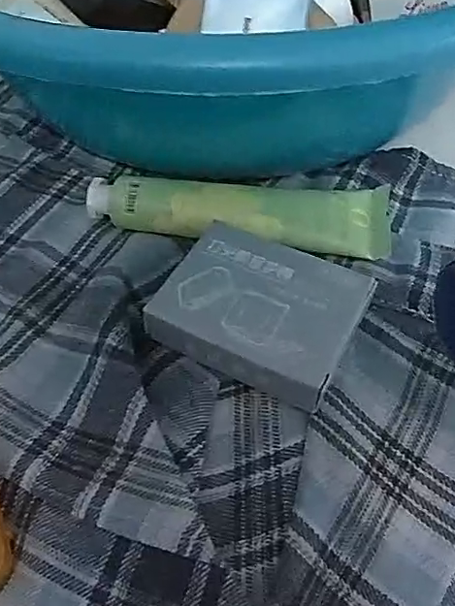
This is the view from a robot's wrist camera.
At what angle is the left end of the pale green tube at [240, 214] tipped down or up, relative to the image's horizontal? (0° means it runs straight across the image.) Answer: up by 6 degrees
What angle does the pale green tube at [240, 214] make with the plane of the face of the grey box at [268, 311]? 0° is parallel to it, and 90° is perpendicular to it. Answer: 2 degrees
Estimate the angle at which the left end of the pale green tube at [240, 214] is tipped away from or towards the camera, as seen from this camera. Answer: away by 5 degrees
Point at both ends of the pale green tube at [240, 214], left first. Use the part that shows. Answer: [87, 194] and [393, 228]
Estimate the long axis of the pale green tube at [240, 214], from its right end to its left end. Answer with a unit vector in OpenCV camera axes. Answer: (-0.99, -0.14, 0.09)
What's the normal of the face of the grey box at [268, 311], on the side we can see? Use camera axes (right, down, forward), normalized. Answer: (-0.03, -0.55, -0.84)
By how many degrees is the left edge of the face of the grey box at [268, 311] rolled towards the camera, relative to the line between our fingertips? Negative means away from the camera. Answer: -6
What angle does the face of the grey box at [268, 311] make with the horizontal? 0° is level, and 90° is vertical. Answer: 2 degrees
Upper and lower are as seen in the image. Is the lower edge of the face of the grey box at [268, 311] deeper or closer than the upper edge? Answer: closer
